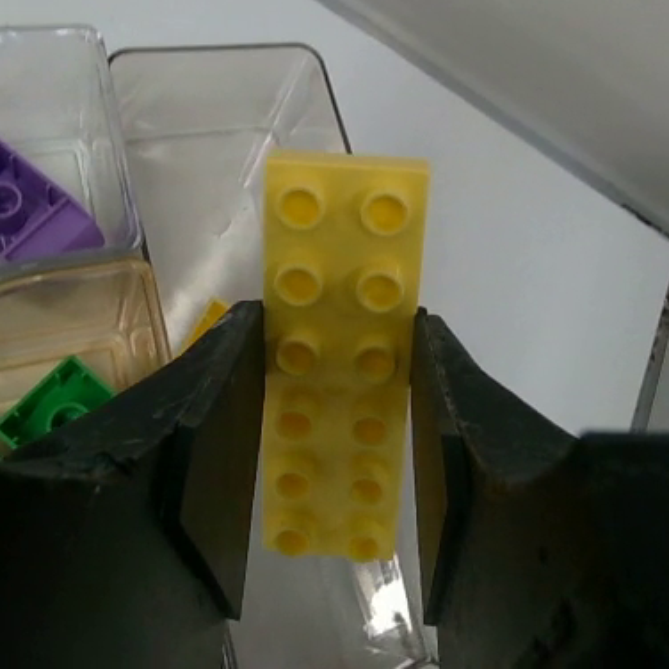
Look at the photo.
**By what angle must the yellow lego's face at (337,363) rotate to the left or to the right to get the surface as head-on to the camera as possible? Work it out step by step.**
Normal (right, down, forward): [-0.07, 0.39, -0.92]
Result: Turn it 4 degrees to the right.

